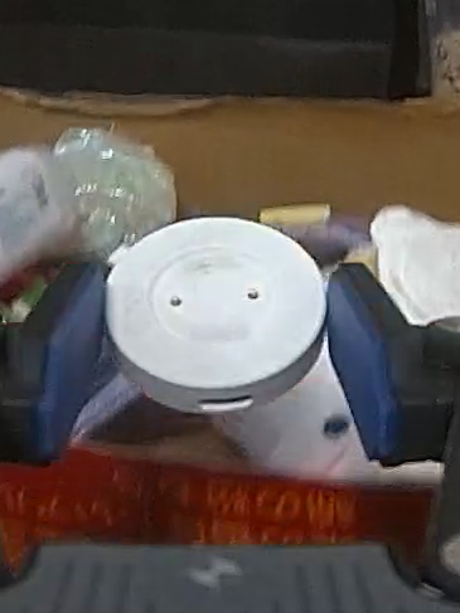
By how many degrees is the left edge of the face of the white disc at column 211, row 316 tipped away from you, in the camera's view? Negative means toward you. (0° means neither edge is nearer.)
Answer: 1
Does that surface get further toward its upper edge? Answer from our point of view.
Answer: yes
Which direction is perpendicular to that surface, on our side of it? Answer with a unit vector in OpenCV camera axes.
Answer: (0.00, -0.63, -0.77)
